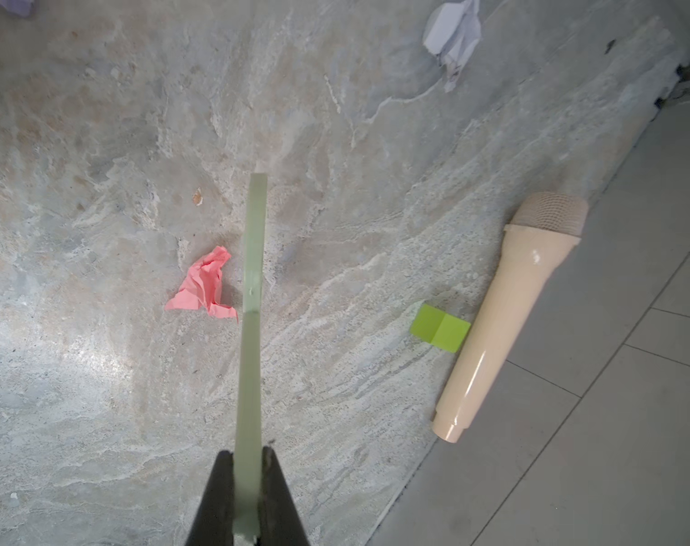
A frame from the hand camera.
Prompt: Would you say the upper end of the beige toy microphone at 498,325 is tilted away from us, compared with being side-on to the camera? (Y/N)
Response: N

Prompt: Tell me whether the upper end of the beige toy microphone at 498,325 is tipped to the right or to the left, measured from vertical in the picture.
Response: To the right

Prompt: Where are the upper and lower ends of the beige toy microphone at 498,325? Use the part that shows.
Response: 564,194 and 443,439

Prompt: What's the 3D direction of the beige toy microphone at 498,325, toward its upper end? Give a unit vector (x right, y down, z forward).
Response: x=0.28, y=-0.94, z=-0.18

